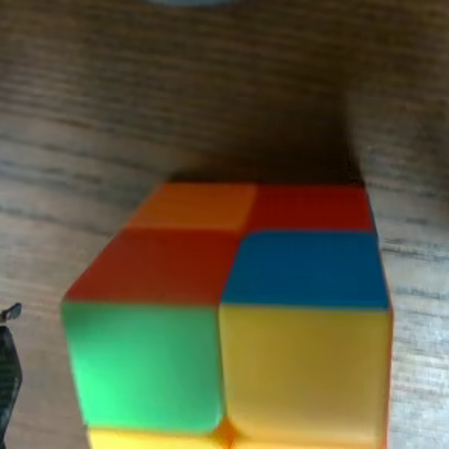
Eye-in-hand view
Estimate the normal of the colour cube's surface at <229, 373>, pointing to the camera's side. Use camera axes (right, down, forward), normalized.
(-0.18, 0.40, -0.90)
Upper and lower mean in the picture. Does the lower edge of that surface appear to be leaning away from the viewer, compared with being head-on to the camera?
yes
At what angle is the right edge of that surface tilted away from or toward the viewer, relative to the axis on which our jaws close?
toward by 6 deg
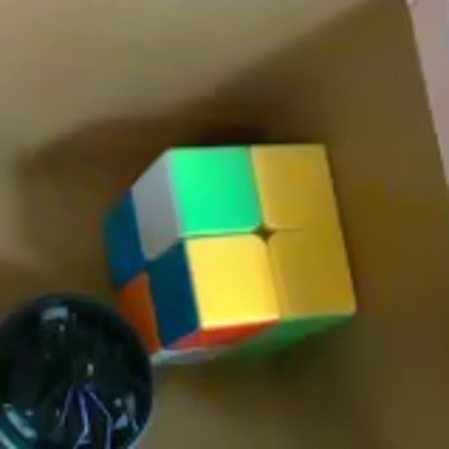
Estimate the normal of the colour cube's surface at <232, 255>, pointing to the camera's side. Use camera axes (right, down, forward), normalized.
(0.42, -0.35, -0.83)
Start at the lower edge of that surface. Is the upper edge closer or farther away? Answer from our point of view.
farther away
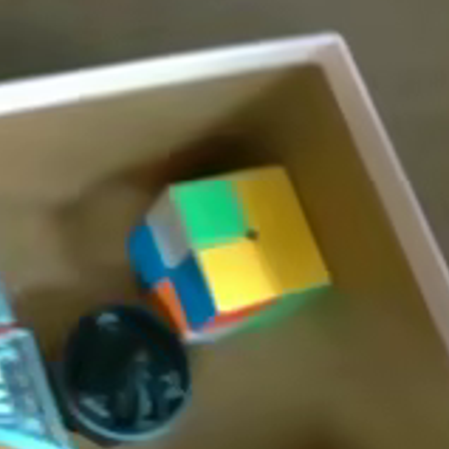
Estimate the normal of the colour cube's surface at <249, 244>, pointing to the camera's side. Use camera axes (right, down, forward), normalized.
(0.38, -0.40, -0.83)
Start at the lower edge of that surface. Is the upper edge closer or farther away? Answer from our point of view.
farther away
